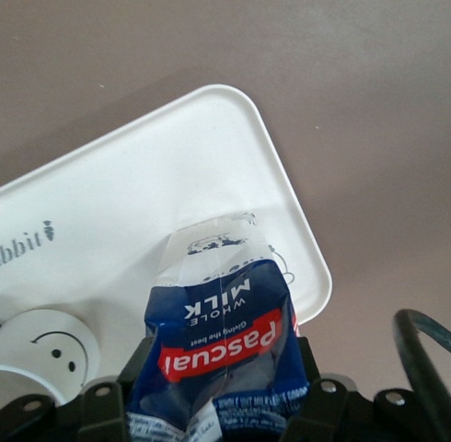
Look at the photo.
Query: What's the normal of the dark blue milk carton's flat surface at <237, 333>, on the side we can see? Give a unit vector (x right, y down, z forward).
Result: x=-0.24, y=-0.89, z=-0.40
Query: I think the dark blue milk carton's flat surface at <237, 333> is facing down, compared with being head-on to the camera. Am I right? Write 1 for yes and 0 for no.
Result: 0
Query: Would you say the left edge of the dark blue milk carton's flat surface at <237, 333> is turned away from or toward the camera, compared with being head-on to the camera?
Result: away
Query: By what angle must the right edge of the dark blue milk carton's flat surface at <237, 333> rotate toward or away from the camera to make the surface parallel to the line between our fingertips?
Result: turn it away from the camera by 12°
